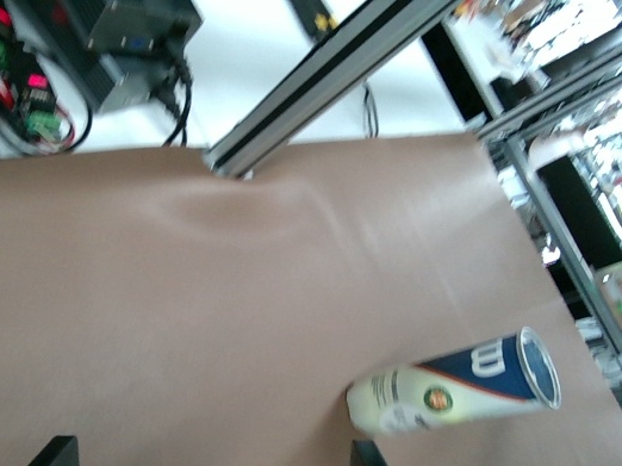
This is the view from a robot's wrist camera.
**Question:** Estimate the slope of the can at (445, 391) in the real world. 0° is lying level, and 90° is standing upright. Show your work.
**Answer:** Ends: right (555, 366); left (348, 414)
Axis, left to right (right, down, forward): [0.74, -0.43, -0.51]
Up: [0.72, -0.43, -0.55]
Result: 88°.

